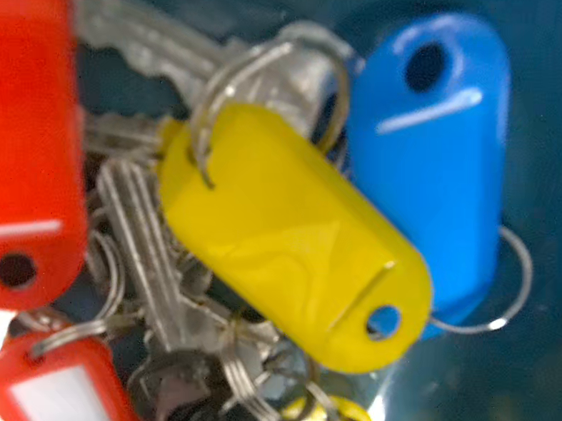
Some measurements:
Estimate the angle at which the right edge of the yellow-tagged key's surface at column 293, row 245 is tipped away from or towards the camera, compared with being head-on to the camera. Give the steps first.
Normal (right, down, forward): (0.06, 0.10, -0.99)
Result: Away by 5 deg
